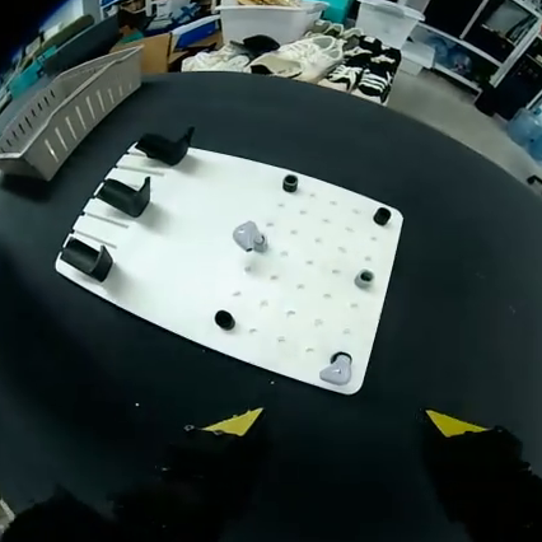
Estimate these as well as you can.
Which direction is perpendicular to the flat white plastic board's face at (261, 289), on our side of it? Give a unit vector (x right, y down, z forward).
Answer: [-0.03, -0.38, -0.92]
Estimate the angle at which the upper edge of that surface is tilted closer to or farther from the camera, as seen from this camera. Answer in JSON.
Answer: {"direction": "farther", "degrees": 18}
